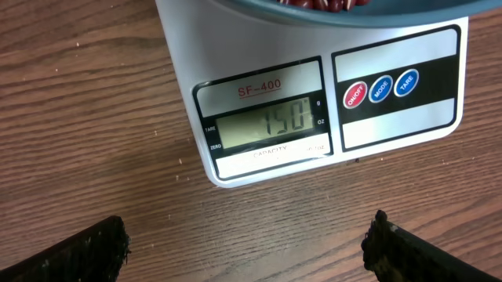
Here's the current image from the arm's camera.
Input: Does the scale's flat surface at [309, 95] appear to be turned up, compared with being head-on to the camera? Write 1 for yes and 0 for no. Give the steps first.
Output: Normal (right, down, forward): (0.06, 0.30, -0.95)
Result: 0
